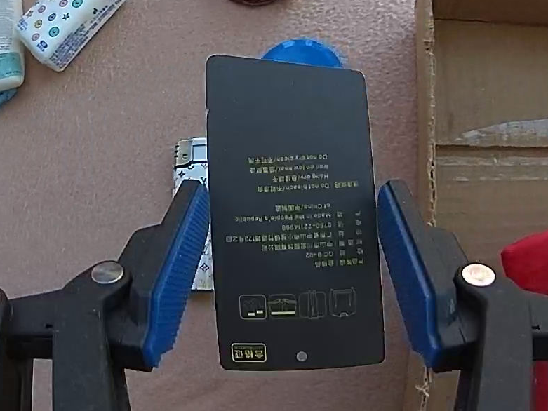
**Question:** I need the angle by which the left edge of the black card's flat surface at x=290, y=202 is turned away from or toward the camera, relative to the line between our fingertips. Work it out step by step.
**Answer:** Normal (right, down, forward): x=-0.02, y=-0.01, z=-1.00
Line between the fingertips: x=1.00, y=0.01, z=-0.04
Result: Toward by 1°

